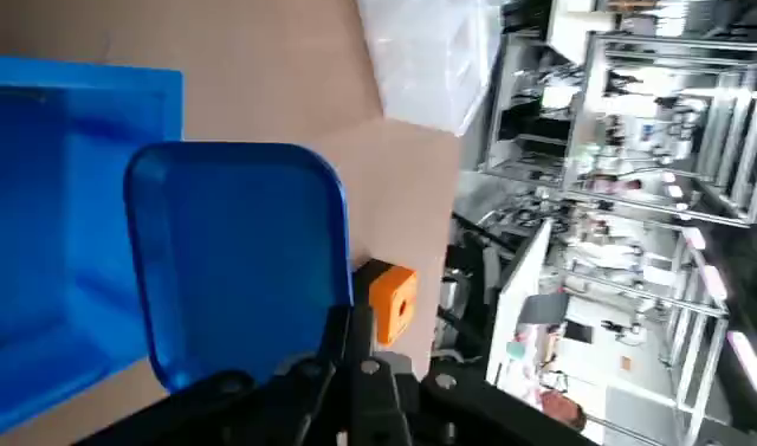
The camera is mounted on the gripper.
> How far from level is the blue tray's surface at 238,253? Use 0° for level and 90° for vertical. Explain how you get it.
Normal (right, down, forward): (-0.10, 0.30, -0.95)
Up: (0.88, 0.23, -0.42)
Result: 68°.
